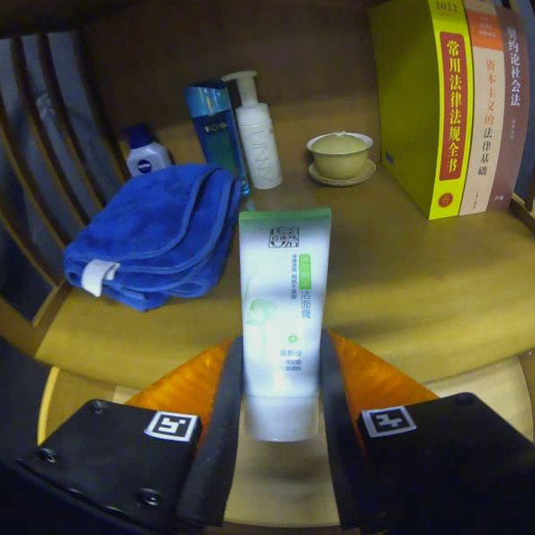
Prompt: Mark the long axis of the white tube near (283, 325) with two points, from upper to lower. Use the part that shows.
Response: (287, 207) and (279, 441)

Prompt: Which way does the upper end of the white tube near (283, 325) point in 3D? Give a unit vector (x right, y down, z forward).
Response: (0.04, -0.99, 0.10)

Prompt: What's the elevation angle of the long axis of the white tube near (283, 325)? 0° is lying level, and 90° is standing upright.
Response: 35°

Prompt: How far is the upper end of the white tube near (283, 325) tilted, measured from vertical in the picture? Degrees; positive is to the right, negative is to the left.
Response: 2

